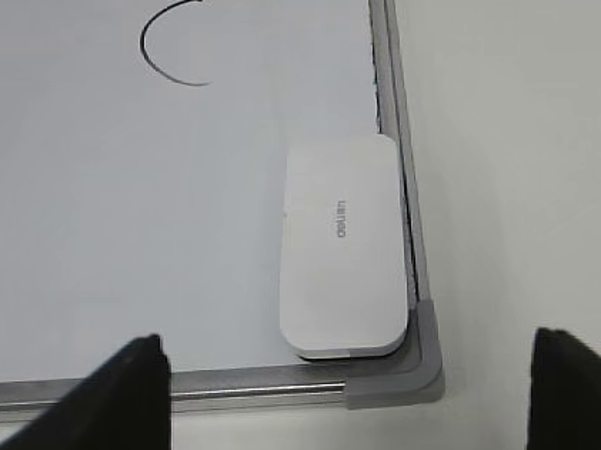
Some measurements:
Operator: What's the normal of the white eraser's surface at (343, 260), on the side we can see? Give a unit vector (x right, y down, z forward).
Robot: x=-0.13, y=-0.59, z=-0.80
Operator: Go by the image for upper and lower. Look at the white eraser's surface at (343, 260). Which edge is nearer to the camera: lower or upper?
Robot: lower
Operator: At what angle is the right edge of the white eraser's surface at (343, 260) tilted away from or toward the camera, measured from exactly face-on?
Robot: 5° toward
